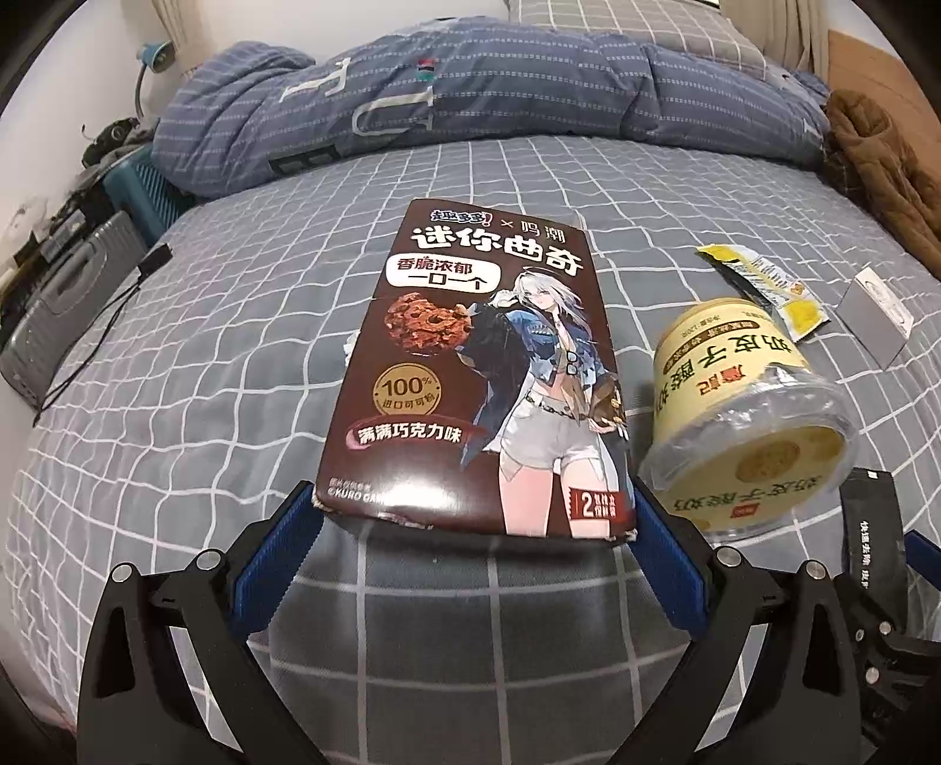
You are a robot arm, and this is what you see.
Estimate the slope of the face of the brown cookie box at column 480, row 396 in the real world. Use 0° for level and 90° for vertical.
14 deg
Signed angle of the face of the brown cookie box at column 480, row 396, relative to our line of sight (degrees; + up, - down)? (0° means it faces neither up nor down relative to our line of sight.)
31
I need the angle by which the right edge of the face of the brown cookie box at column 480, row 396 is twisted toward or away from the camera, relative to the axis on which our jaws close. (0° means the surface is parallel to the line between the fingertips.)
away from the camera by 4 deg
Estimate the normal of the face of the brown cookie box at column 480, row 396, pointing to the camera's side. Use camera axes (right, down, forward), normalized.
(0.10, -0.55, -0.83)
